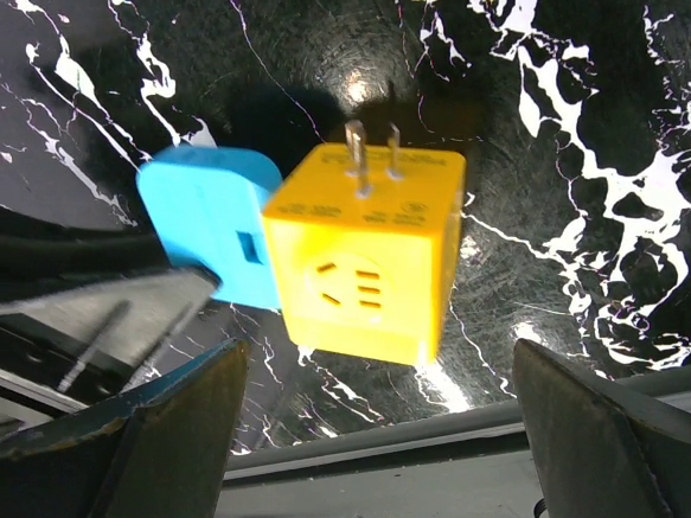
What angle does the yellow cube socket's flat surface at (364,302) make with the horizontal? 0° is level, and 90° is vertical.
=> 1 deg
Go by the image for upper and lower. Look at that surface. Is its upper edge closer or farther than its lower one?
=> closer
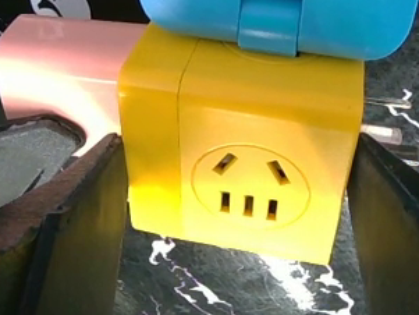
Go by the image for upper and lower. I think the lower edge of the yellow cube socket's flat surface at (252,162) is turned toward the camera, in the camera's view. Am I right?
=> no
